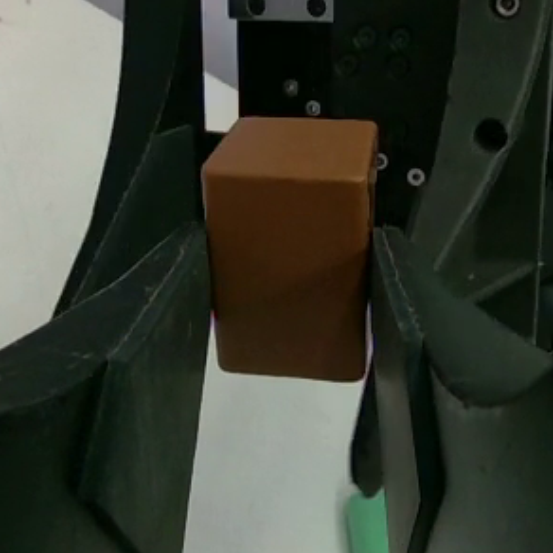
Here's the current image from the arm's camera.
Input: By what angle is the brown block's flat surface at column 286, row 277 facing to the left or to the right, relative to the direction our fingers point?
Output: 9° to the left.
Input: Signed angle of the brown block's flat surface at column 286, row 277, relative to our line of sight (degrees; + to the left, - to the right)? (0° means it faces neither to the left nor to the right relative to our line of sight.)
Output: 11
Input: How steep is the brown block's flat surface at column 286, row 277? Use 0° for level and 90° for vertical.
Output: 79°.
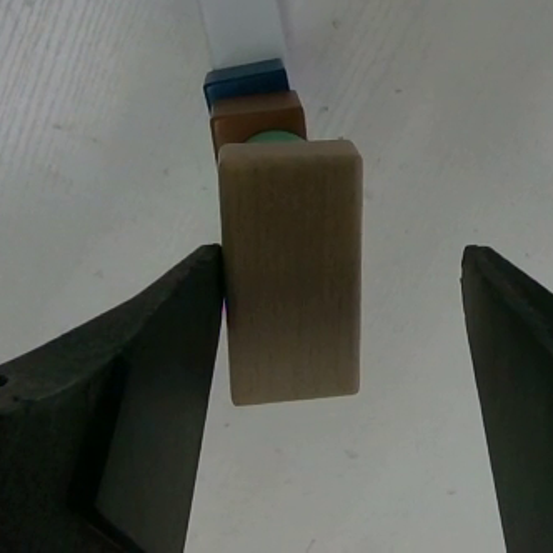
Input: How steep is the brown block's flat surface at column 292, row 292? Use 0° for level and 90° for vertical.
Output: 2°.
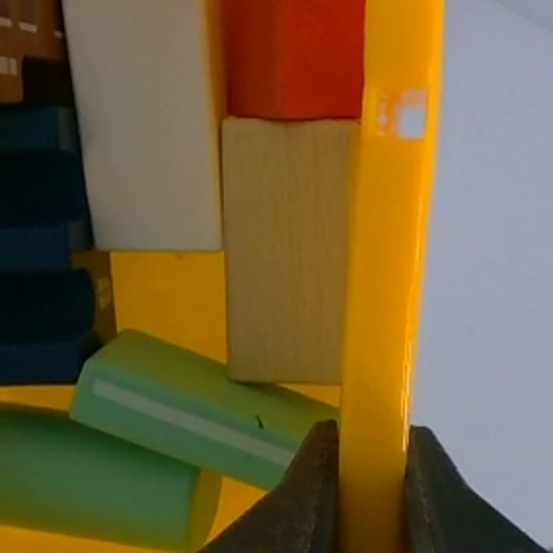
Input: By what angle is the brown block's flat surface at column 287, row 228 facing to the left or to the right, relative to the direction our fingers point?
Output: 7° to the left.
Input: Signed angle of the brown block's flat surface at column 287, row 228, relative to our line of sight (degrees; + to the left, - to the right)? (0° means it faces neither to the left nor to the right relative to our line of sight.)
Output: 13
